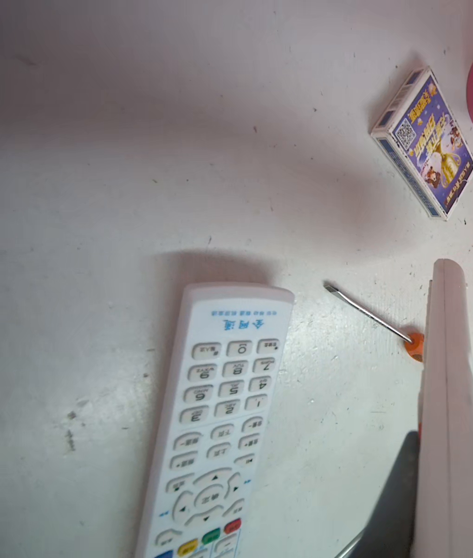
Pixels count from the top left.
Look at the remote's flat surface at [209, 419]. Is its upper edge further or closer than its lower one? closer
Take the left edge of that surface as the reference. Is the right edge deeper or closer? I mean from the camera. deeper
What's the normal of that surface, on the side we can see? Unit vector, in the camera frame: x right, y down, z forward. [0.28, 0.29, -0.91]
